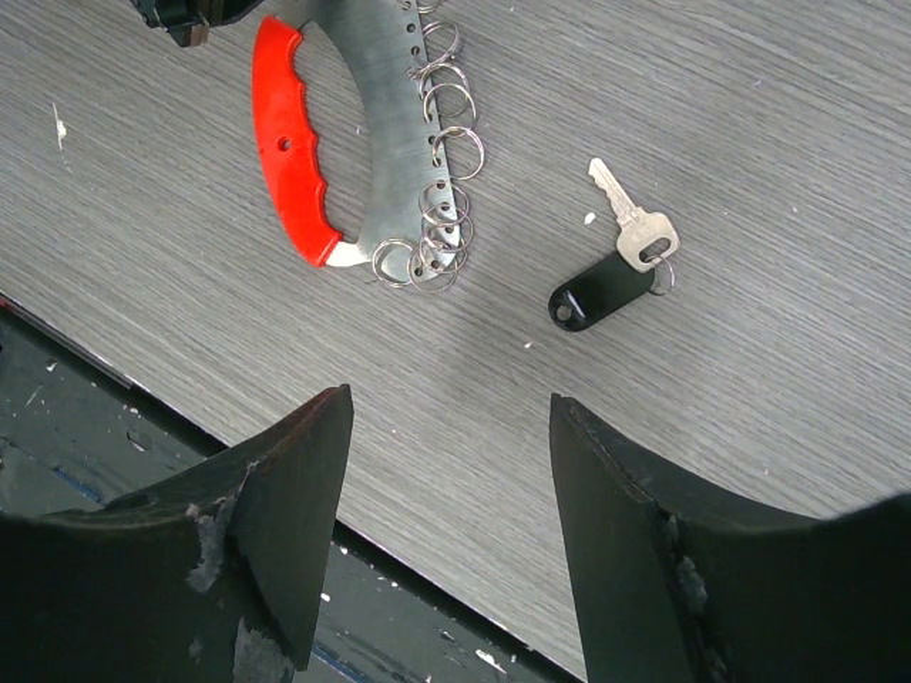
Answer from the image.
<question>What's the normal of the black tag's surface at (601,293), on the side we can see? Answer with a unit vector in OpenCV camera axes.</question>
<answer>x=-0.15, y=0.02, z=-0.99</answer>
